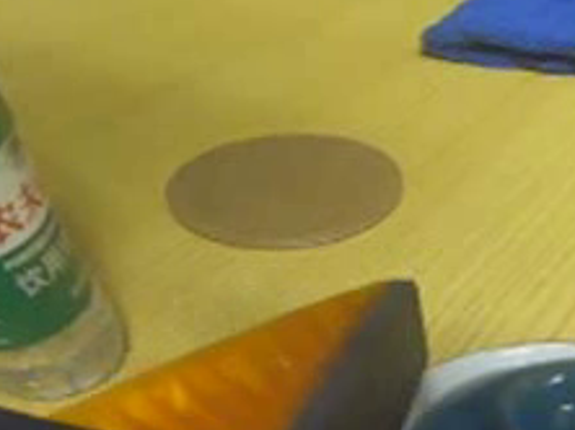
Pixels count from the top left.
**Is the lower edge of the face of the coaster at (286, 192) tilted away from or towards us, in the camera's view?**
towards

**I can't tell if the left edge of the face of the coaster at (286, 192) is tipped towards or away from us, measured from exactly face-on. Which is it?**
away

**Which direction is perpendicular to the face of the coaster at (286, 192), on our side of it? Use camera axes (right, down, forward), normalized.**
x=-0.14, y=-0.80, z=-0.59

